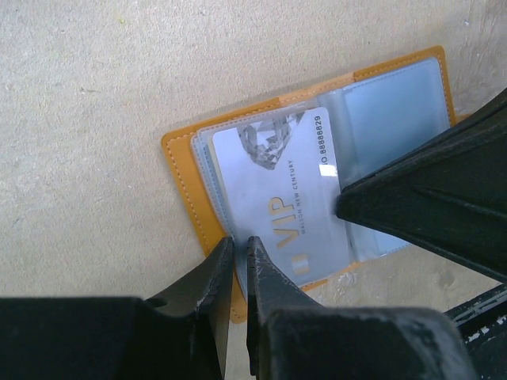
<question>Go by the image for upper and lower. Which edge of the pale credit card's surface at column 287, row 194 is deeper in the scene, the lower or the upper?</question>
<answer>lower</answer>
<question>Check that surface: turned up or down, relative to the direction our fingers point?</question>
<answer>up</answer>
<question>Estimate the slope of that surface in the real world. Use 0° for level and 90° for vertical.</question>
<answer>6°</answer>
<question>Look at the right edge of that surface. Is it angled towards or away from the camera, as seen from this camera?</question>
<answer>away</answer>
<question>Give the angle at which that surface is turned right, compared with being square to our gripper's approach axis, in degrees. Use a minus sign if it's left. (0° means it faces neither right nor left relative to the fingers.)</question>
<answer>13</answer>
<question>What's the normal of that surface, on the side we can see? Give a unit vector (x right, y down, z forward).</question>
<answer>[0.19, 0.20, -0.96]</answer>
